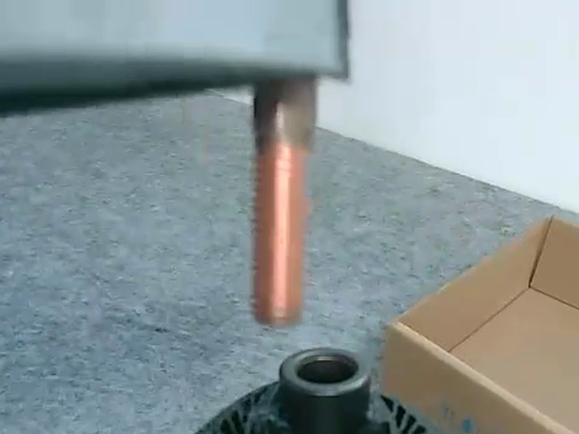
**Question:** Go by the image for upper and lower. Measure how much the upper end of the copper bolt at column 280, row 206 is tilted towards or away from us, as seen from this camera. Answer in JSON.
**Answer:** {"direction": "away", "degrees": 18}

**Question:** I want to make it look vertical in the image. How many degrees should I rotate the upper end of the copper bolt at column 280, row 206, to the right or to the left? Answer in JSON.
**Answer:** {"turn": "left", "degrees": 2}

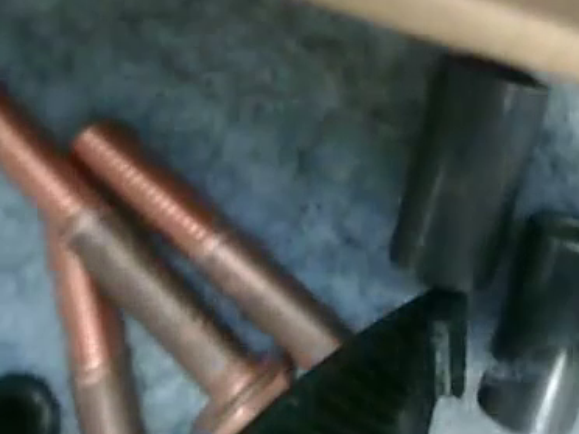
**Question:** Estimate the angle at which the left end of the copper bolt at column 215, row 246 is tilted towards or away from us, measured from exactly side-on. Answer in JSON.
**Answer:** {"direction": "away", "degrees": 7}

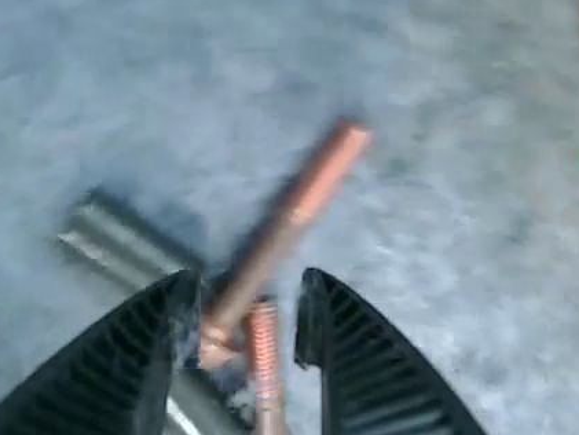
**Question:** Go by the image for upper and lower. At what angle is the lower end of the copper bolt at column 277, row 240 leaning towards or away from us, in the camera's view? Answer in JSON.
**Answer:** {"direction": "away", "degrees": 5}

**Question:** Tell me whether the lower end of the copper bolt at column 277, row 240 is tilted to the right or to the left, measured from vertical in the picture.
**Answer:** Left.

